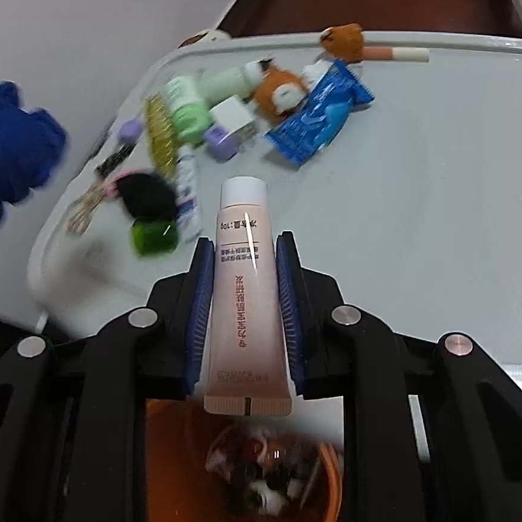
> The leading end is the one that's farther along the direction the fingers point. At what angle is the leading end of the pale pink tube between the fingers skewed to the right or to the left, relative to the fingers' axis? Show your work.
Ends: upper [243, 176]; lower [249, 415]
Axis, lower to upper (right, down, forward): (-0.05, -0.86, 0.50)
Fingers: (-0.05, -0.52, 0.85)
Result: To the left by 1°
